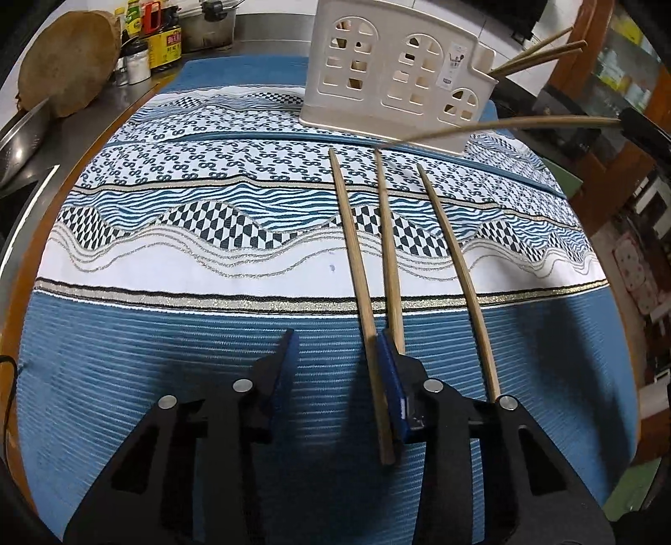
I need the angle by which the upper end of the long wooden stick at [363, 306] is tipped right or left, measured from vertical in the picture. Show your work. Ends: upper [333, 147]; lower [389, 464]
Result: Left by 10 degrees.
